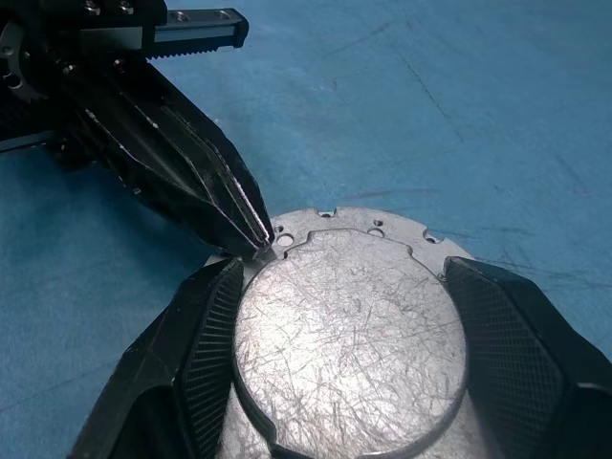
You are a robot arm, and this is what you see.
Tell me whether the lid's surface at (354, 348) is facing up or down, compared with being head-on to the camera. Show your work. Normal (right, down, forward): (0.02, -0.64, -0.77)
Result: up
